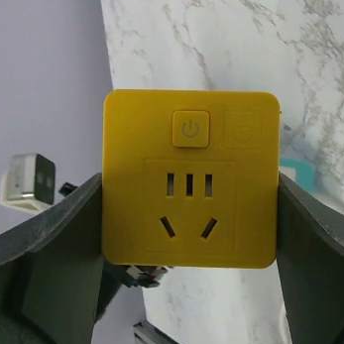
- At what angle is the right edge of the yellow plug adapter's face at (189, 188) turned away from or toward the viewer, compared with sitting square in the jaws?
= 2 degrees toward
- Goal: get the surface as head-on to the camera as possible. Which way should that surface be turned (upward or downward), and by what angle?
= Turn it 5 degrees up
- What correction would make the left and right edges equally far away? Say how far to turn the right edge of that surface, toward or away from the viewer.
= Turn it 3 degrees away from the viewer
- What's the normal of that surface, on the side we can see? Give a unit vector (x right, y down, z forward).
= (-0.10, 0.05, -0.99)
